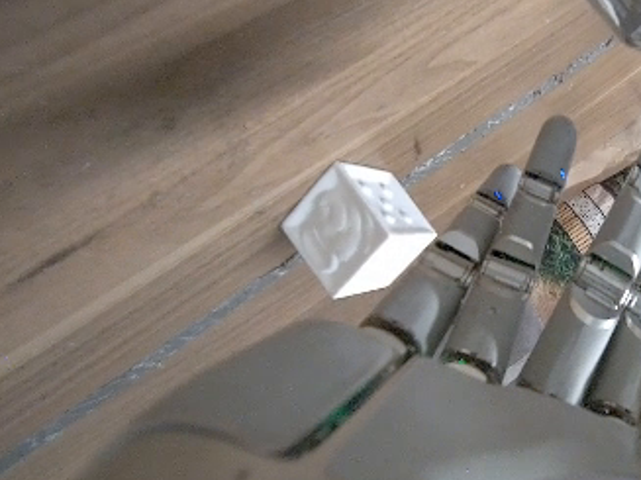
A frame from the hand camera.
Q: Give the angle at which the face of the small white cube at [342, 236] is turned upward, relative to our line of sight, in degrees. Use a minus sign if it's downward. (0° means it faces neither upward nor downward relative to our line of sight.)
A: 0
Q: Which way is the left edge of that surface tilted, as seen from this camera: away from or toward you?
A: Away.
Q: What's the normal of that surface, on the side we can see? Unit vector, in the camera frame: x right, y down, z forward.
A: x=-0.65, y=0.00, z=-0.76
